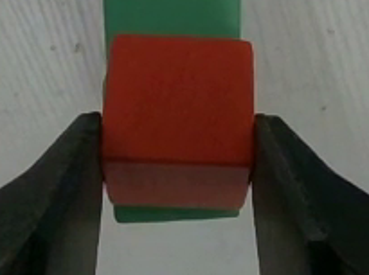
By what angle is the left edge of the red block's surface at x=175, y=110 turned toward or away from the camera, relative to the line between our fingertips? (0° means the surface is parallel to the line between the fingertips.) toward the camera by 1°
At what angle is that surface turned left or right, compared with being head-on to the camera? 0°
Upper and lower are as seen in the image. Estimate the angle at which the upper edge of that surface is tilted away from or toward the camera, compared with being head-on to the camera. away from the camera by 17°
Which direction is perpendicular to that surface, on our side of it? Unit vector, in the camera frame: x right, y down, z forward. [0.01, -0.26, -0.97]
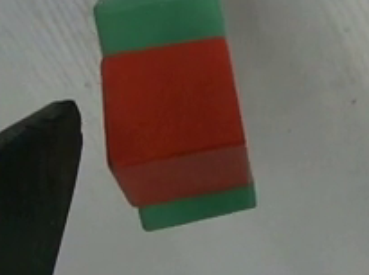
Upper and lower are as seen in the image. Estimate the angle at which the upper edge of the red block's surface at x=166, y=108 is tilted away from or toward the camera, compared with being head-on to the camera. away from the camera by 10°
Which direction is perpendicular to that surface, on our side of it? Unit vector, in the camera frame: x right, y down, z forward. [-0.08, -0.13, -0.99]
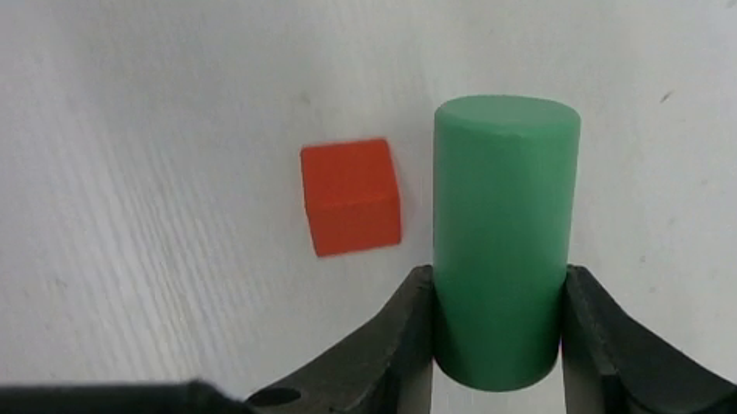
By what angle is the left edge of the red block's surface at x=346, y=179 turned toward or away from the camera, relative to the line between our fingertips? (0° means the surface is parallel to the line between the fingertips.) toward the camera by 7°
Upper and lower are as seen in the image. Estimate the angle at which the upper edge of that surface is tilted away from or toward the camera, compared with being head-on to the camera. away from the camera by 33°
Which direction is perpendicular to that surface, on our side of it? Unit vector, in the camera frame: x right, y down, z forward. [-0.07, -0.50, -0.86]
